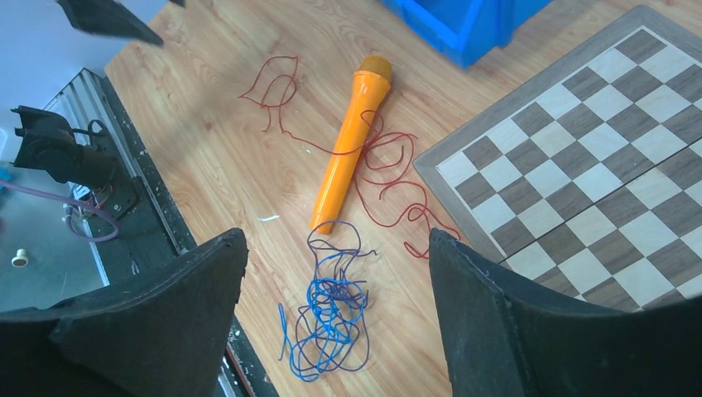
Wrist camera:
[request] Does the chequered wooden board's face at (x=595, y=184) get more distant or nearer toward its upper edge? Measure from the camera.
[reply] more distant
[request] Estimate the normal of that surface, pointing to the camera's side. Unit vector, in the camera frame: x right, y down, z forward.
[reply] [-0.34, -0.29, -0.89]
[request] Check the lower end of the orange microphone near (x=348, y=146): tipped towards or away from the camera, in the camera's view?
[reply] towards
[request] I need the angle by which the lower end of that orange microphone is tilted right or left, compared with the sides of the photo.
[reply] 19° left
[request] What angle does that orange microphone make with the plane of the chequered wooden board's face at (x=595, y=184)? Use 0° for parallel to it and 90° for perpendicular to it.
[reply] 5°
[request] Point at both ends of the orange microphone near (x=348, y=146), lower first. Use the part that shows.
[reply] (x=319, y=231) and (x=380, y=56)
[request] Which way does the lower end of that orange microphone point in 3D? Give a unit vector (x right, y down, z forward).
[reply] [-0.32, 0.94, -0.08]
